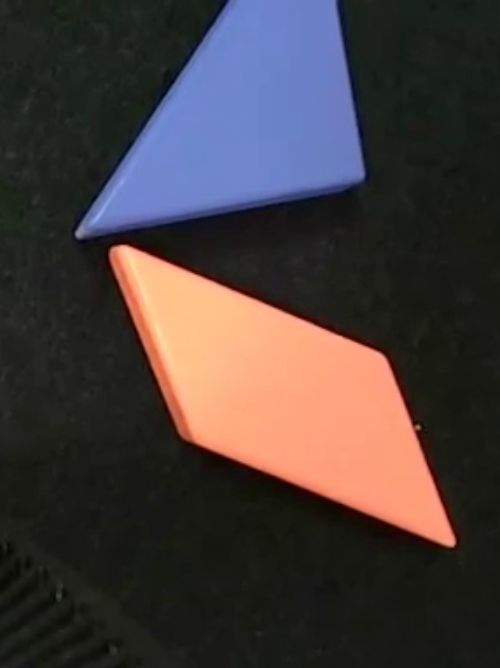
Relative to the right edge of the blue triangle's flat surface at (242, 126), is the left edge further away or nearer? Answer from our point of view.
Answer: nearer
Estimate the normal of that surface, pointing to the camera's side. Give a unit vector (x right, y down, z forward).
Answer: x=0.37, y=-0.03, z=-0.93
